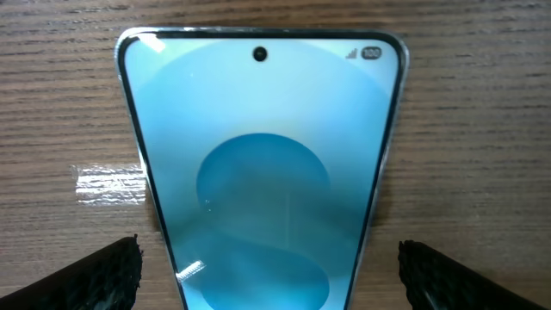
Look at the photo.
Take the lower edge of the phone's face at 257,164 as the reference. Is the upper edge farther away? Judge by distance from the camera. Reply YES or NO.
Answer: NO
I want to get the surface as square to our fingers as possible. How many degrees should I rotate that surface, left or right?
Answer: turn it left by 1 deg
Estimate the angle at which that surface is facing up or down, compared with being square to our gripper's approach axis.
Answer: down by 4 deg
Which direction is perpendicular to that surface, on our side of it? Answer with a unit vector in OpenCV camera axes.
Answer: [0.02, 0.50, -0.87]
